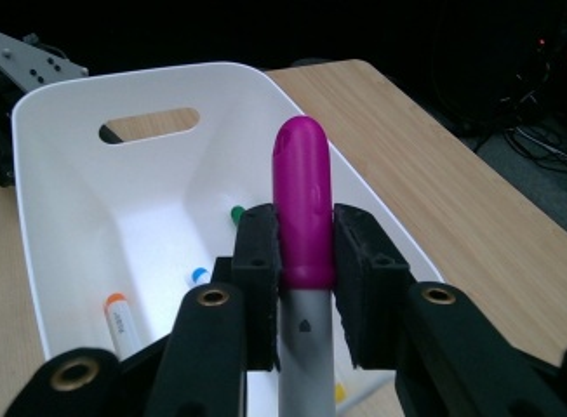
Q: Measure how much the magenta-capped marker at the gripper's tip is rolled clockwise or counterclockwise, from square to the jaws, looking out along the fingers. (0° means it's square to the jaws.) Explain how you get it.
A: Ends: upper (296, 117); lower (310, 288)
Axis, lower to upper (right, down, forward): [-0.06, -0.94, 0.33]
Fingers: [-0.03, -0.31, 0.95]
Result: 4° CCW
